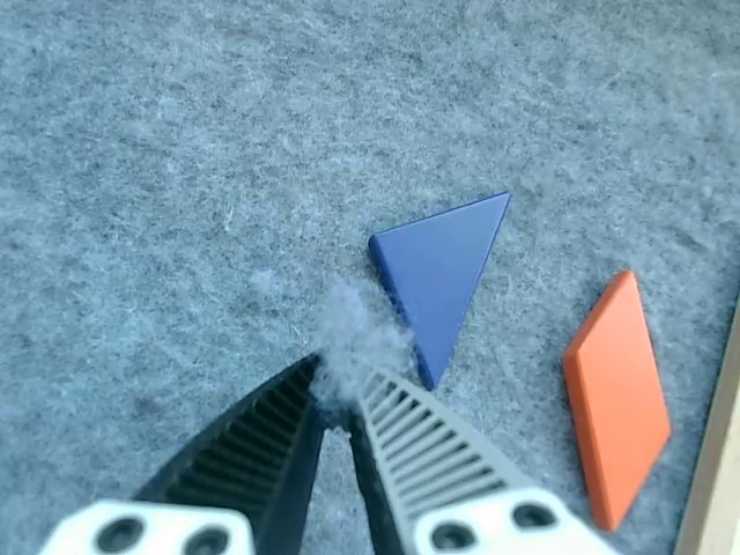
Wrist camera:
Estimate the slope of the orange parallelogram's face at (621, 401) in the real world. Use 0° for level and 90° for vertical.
2 deg.

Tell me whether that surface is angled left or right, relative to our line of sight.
Right.

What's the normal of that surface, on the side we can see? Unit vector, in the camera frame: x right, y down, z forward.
[0.17, -0.22, -0.96]

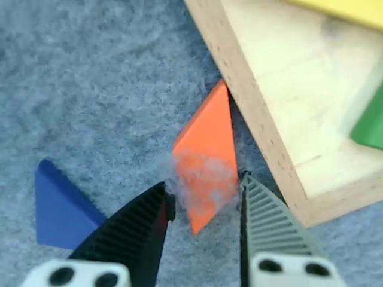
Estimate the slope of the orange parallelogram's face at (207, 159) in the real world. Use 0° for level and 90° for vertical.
2 deg.

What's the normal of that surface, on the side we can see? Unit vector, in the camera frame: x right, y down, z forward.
[0.01, 0.45, -0.89]

